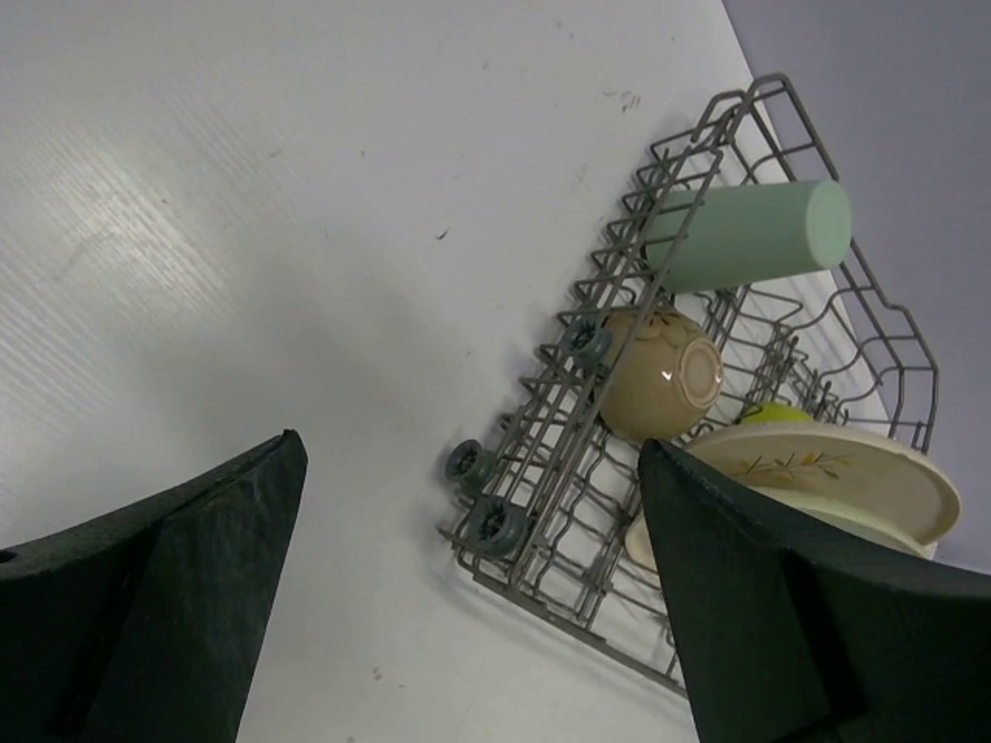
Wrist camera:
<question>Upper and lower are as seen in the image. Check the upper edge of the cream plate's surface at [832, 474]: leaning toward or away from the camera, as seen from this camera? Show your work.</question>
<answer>Normal (right, down, forward): (-0.25, 0.80, -0.54)
Result: toward the camera</answer>
